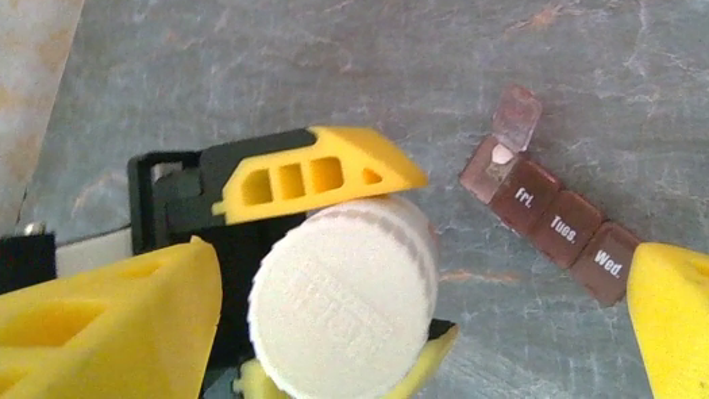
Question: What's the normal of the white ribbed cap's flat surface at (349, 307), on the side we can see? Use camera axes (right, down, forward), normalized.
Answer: (-0.12, -0.05, -0.99)

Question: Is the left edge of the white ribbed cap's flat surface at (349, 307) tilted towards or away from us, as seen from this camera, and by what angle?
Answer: 7° away

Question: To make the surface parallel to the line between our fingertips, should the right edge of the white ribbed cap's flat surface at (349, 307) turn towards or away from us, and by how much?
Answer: 0°

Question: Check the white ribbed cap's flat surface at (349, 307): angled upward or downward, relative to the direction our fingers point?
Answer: up

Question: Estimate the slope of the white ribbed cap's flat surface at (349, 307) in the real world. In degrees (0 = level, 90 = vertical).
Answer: 29°

